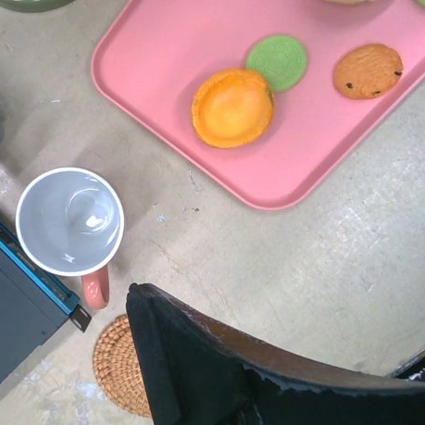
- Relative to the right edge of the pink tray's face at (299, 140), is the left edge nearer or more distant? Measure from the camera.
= nearer
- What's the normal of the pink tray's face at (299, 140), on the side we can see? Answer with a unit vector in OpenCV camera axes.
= x=0.10, y=0.08, z=-0.99
